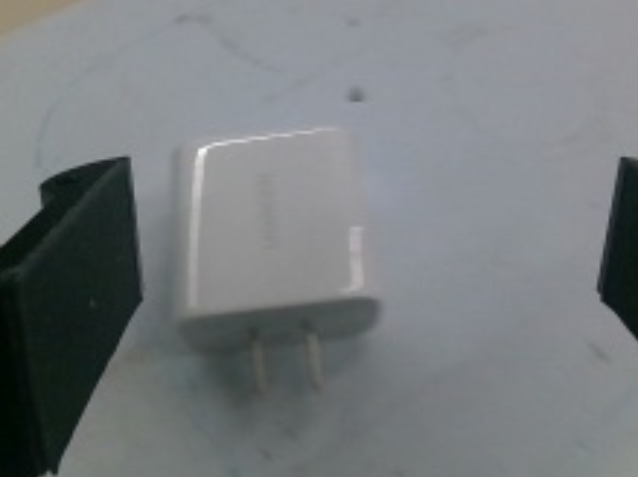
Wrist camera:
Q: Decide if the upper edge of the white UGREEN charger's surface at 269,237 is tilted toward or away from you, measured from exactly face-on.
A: Away from me
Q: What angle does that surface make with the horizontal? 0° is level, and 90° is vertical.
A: 2°
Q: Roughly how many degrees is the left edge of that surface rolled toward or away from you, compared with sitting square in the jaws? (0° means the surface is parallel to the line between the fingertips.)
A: Toward me by 1°
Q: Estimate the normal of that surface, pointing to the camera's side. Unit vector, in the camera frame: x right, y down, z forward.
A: [0.02, -0.45, -0.89]
